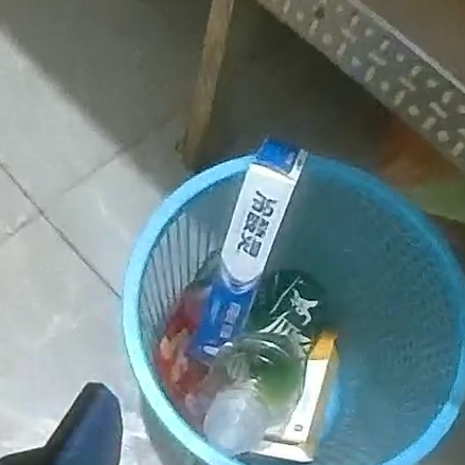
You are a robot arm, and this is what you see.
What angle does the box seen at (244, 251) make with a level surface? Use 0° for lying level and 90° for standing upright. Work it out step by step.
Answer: Ends: upper (283, 143); lower (207, 359)
Axis, lower to upper (right, down, forward): x=0.26, y=-0.77, z=-0.58
Up: x=0.14, y=-0.44, z=-0.88
Result: 64 degrees
